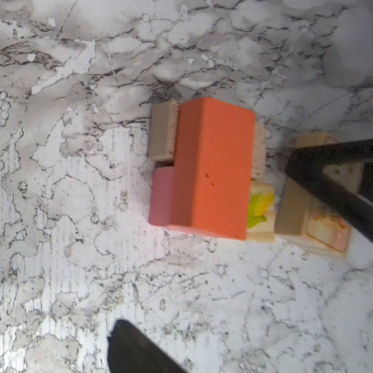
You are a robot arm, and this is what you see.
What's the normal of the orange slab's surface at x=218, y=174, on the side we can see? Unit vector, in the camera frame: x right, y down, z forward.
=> x=0.69, y=-0.04, z=-0.72
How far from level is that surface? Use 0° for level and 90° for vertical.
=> 0°.
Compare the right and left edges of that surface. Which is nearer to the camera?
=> The left edge.
